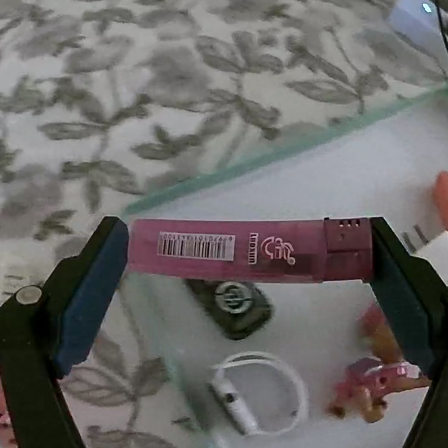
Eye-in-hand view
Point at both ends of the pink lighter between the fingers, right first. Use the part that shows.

(x=372, y=251) and (x=127, y=244)

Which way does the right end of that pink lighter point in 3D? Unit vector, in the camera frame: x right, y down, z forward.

[0.97, 0.02, -0.25]

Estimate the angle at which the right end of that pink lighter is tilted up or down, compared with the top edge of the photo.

Down by 2 degrees

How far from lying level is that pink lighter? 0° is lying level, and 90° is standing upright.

13 degrees

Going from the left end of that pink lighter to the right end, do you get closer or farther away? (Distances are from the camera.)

Closer

